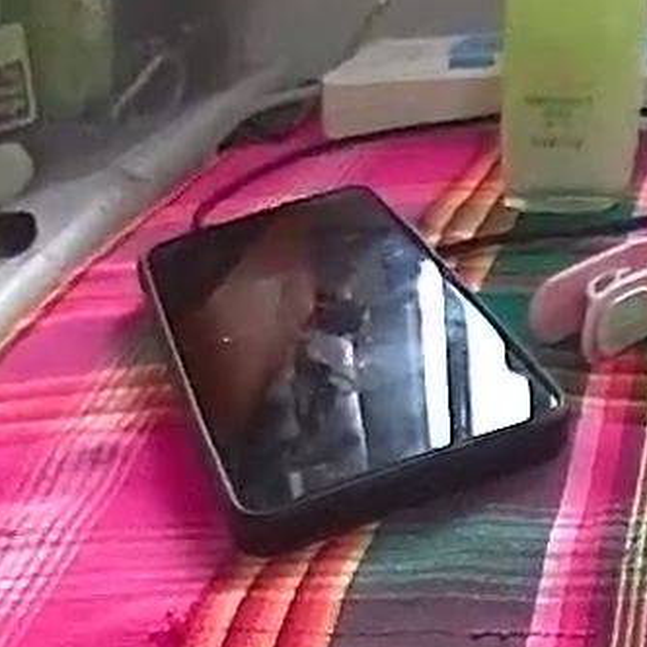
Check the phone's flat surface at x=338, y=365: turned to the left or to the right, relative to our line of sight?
left
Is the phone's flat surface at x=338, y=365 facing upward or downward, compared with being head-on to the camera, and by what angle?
60° up
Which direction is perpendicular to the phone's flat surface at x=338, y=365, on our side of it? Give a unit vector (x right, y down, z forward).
x=-0.15, y=-0.87, z=-0.46
